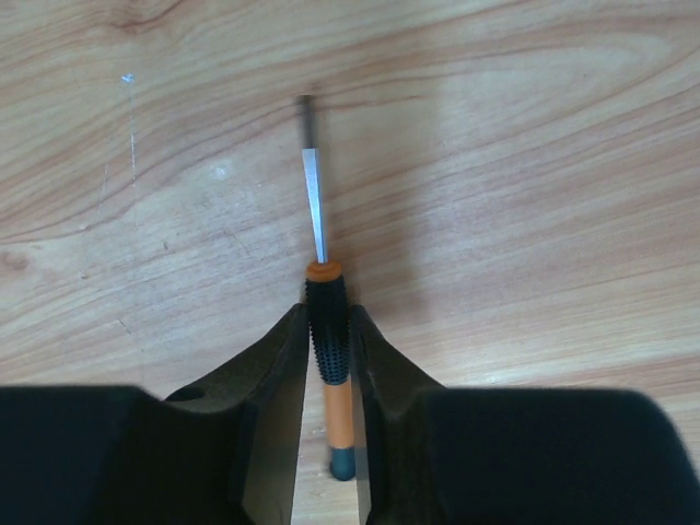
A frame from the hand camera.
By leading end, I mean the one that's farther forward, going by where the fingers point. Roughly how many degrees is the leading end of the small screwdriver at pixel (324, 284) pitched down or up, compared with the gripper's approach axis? up by 60 degrees
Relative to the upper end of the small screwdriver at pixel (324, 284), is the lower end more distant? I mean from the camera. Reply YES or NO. YES
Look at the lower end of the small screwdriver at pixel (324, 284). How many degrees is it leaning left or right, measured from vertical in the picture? right by 6 degrees
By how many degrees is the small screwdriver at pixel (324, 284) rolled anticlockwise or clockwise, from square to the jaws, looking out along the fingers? anticlockwise by 6 degrees
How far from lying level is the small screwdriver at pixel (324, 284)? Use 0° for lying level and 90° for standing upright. 8 degrees
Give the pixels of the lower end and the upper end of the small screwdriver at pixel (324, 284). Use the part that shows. (346, 480) and (303, 95)
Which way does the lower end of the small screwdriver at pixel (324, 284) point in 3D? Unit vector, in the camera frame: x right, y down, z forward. [0.08, 0.94, 0.34]
